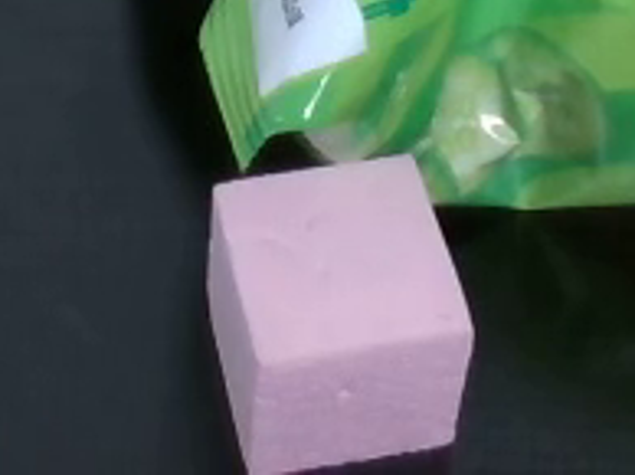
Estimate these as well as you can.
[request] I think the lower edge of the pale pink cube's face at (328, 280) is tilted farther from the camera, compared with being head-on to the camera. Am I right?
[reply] no
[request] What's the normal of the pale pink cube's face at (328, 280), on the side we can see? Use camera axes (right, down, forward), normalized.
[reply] (0.09, -0.58, -0.81)
